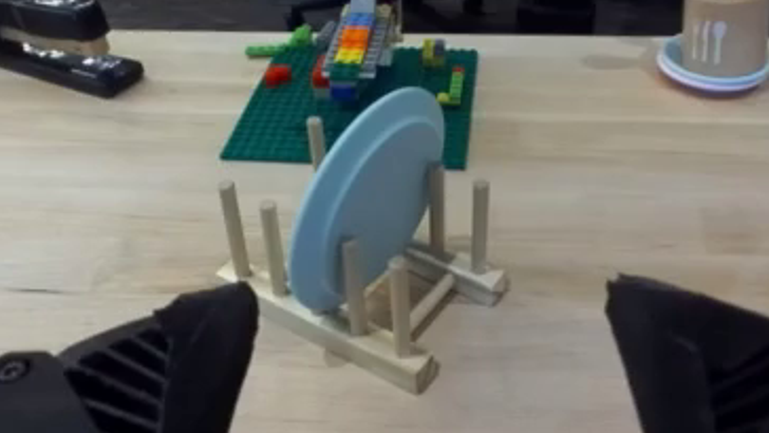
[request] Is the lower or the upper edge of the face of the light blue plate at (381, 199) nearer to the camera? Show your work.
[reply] Normal (right, down, forward): x=0.78, y=0.42, z=-0.46
Result: upper
